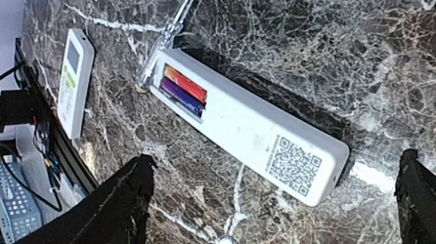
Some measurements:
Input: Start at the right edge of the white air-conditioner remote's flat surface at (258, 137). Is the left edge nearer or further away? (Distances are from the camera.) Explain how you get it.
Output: Normal (right, down, forward): x=-0.71, y=0.19, z=-0.68
Result: further away
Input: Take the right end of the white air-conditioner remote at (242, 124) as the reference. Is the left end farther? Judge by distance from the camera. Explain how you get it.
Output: Ends: left (155, 56); right (334, 186)
Axis, right to left (right, down, forward): x=-0.66, y=-0.52, z=0.55
Result: yes
